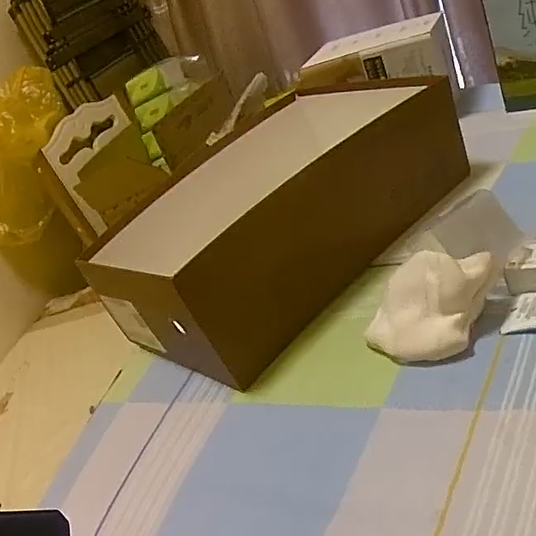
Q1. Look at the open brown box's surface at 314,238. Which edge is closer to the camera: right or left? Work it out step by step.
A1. Normal (right, down, forward): x=0.58, y=0.13, z=-0.80
Result: the left edge

